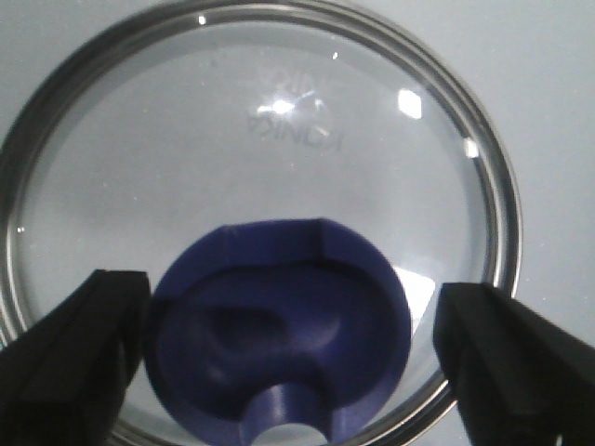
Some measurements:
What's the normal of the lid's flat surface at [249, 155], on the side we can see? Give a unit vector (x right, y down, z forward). x=0.11, y=0.24, z=-0.96
